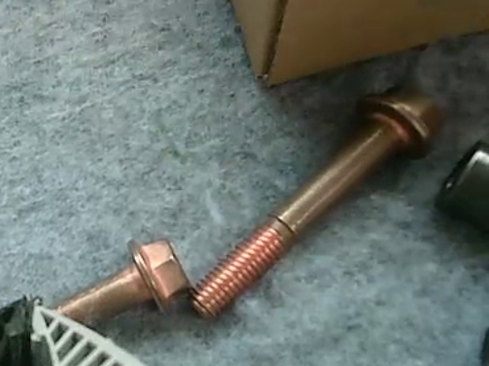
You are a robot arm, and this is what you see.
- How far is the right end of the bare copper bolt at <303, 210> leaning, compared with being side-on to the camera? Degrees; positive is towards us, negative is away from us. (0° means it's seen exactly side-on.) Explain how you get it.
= Ends: right <425, 94>; left <197, 310>
Axis, left to right (right, down, forward): [0.69, -0.68, 0.24]
Result: -17
